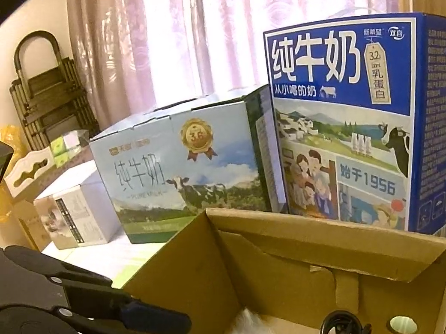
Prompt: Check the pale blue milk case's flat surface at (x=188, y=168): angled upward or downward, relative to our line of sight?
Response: Downward

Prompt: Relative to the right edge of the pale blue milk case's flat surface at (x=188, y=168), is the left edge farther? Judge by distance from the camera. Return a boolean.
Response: True

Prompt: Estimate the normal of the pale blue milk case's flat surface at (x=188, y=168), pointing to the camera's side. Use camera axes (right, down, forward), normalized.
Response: [-0.39, 0.41, -0.82]

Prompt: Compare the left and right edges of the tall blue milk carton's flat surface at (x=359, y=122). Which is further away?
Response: The left edge

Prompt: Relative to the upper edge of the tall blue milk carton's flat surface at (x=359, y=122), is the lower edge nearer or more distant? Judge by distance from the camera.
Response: More distant

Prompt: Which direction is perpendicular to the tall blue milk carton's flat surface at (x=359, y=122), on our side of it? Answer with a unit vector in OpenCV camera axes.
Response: [-0.86, 0.36, -0.35]

